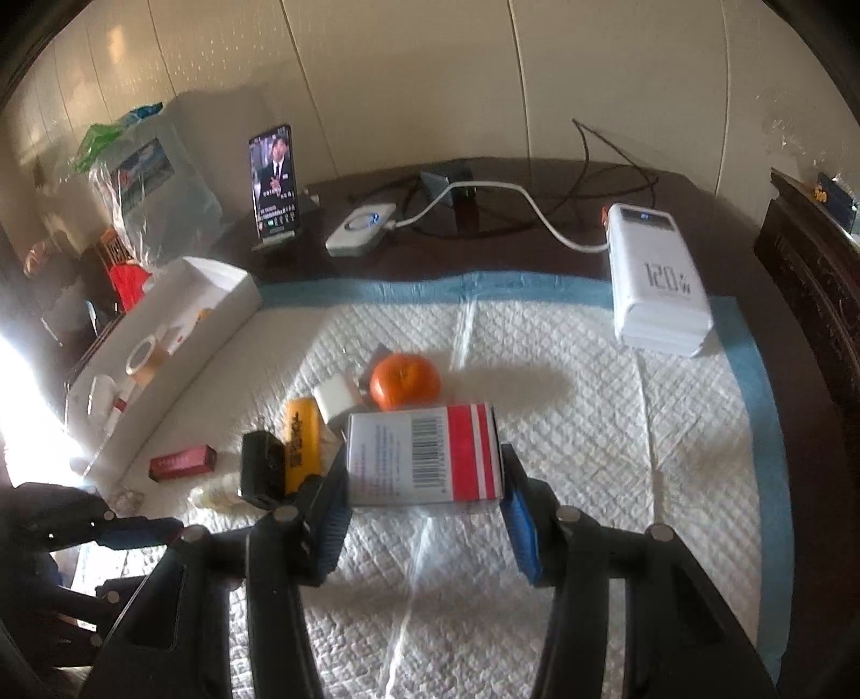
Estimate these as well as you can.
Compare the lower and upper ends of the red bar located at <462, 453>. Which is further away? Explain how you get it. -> Ends: lower <466, 500>; upper <458, 405>
Axis, upper to lower (right, down, forward): [0.05, 0.81, -0.59]
Result: upper
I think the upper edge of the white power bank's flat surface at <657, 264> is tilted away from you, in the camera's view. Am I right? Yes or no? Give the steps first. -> Normal (right, down, forward): [-0.21, -0.65, -0.73]
Result: yes
